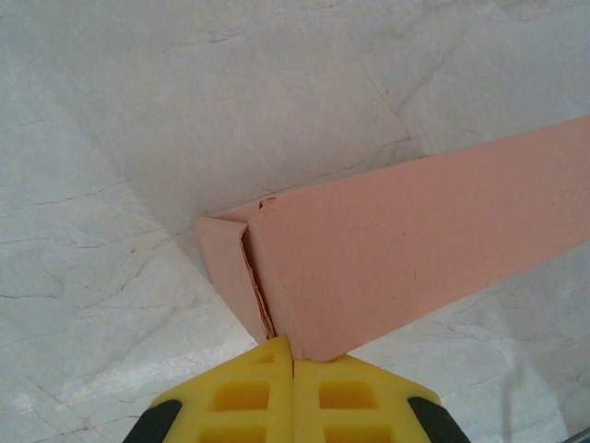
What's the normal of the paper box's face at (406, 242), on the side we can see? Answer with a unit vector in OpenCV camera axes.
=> x=0.30, y=-0.31, z=-0.90
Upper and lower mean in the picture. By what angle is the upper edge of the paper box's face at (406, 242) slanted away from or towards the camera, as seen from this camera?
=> 18 deg away from the camera
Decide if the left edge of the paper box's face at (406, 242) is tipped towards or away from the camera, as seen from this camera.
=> Towards the camera
